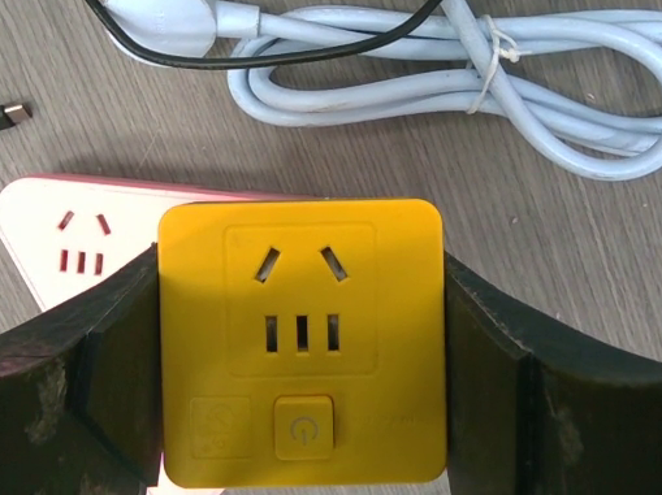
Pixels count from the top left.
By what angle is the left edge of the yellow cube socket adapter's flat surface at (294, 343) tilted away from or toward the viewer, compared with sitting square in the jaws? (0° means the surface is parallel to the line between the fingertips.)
0 degrees
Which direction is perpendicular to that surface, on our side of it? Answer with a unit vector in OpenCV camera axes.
(0.04, 0.06, -1.00)
